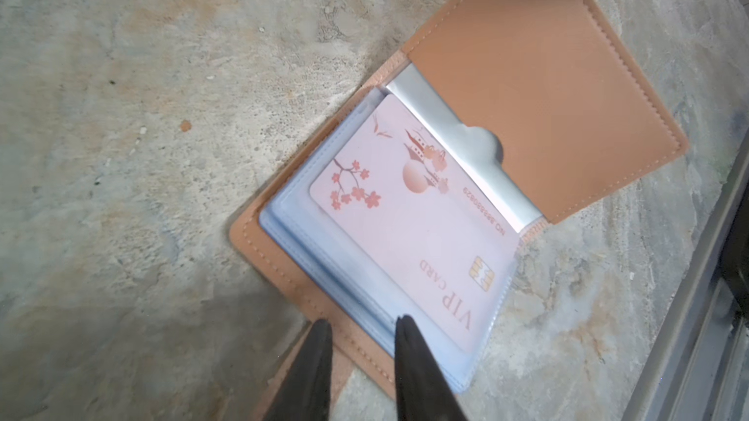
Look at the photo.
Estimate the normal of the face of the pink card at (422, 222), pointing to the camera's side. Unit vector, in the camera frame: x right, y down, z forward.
(0.51, -0.17, -0.85)

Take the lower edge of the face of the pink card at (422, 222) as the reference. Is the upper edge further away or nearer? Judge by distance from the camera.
further away

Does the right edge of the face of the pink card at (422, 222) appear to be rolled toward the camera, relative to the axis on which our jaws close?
no

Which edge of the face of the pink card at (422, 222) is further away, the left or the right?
right

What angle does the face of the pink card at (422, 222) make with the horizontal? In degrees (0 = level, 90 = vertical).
7 degrees

